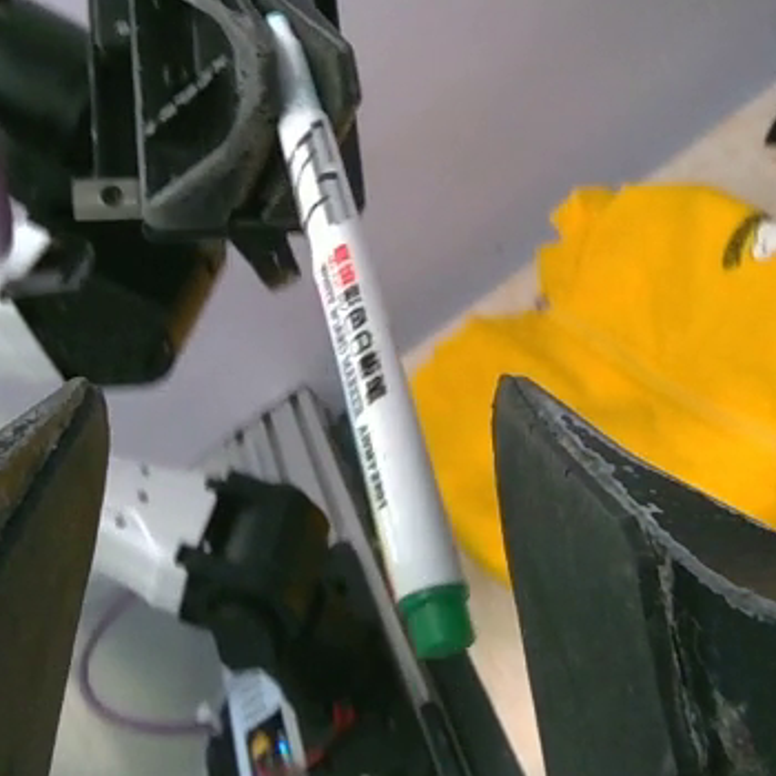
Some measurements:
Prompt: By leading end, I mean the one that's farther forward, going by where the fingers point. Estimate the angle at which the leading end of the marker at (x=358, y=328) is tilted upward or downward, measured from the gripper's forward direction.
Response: 6° up

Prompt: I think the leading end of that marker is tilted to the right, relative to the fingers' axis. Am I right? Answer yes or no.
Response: No

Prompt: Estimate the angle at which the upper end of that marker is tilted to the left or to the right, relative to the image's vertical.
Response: 15° left

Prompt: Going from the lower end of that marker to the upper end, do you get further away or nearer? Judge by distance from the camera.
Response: Further away

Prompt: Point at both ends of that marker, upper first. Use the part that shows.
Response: (x=272, y=14) and (x=449, y=656)

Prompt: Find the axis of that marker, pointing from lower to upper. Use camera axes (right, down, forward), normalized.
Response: x=-0.24, y=-0.87, z=0.43

